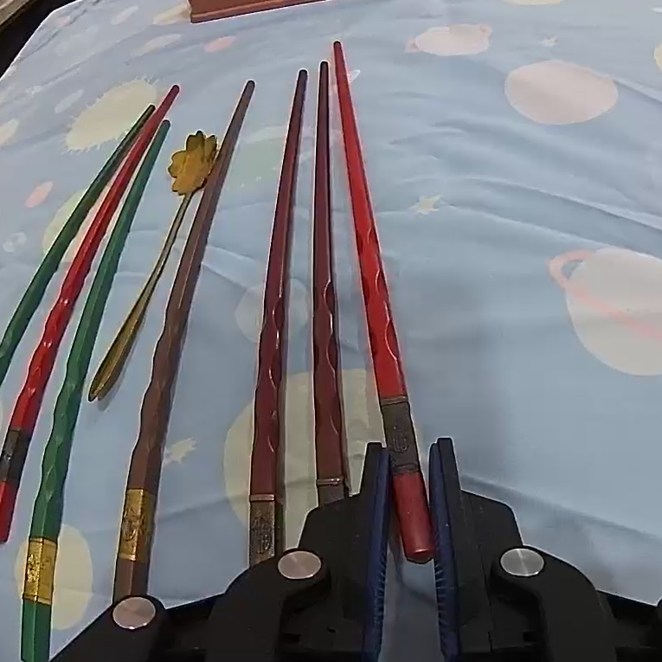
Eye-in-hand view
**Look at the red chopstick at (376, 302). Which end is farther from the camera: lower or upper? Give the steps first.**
Ends: upper (336, 41); lower (422, 562)
Axis, lower to upper (right, down, forward): (-0.08, -0.82, 0.57)
Result: The upper end.

